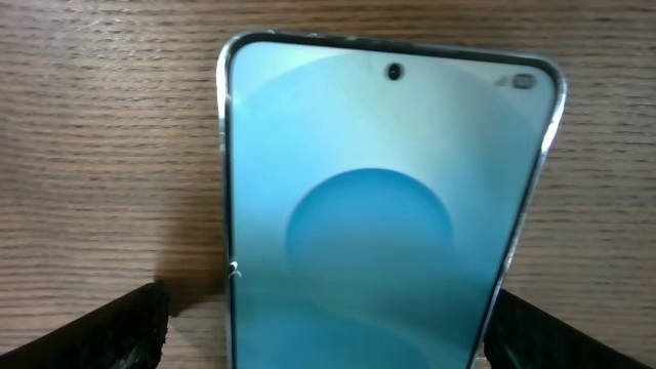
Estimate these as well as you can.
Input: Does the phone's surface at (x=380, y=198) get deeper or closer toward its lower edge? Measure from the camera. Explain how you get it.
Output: Normal (right, down, forward): x=0.01, y=0.33, z=-0.94
Result: Deeper
